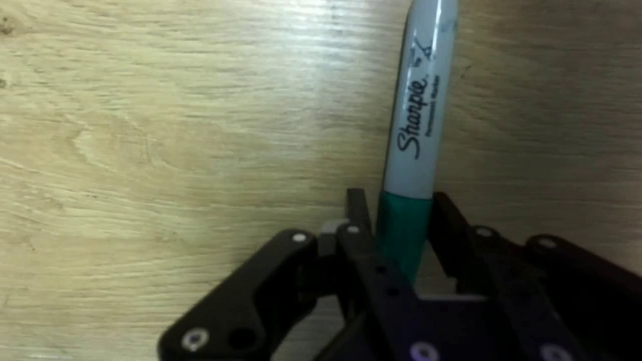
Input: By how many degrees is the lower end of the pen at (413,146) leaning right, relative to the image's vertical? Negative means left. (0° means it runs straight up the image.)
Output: -7
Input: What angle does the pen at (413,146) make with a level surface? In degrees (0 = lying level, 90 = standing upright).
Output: 7°.
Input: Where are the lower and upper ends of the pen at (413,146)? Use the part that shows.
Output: (396,279) and (432,0)
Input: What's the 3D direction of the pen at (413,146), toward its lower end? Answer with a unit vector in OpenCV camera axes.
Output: (-0.11, 0.99, 0.08)
